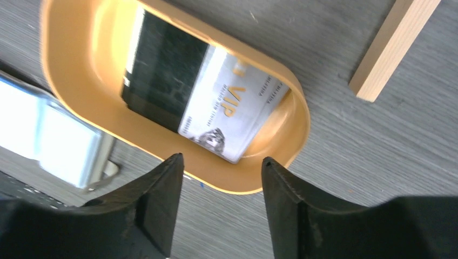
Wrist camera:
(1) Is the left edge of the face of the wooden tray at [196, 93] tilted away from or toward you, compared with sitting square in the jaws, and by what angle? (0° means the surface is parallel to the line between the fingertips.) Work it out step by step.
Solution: Normal (right, down, forward): [-0.25, 0.42, -0.87]
Line between the fingertips: [1.00, 0.00, 0.02]
Result: away by 16°
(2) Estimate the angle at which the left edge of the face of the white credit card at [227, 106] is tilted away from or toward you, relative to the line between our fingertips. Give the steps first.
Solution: Normal (right, down, forward): [-0.23, 0.42, -0.88]
Line between the fingertips: [1.00, 0.00, 0.02]
Result: away by 14°
